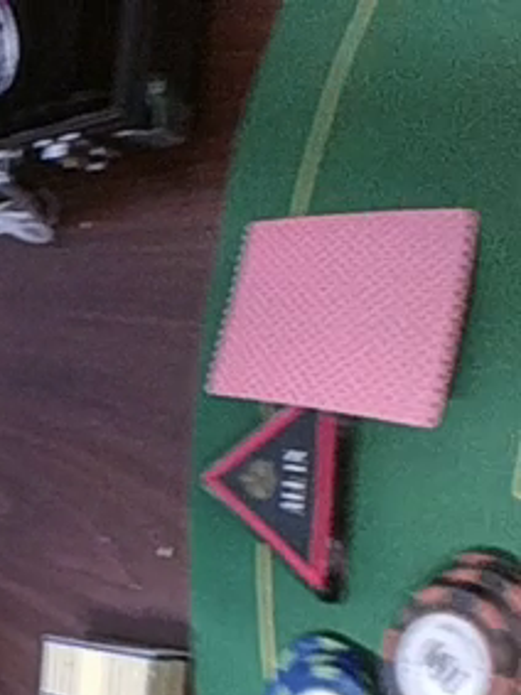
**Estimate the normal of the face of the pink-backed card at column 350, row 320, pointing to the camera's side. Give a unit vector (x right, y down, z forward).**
x=-0.62, y=-0.38, z=-0.68

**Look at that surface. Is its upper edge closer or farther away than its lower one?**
farther away

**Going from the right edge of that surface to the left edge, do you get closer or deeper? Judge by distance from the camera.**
deeper

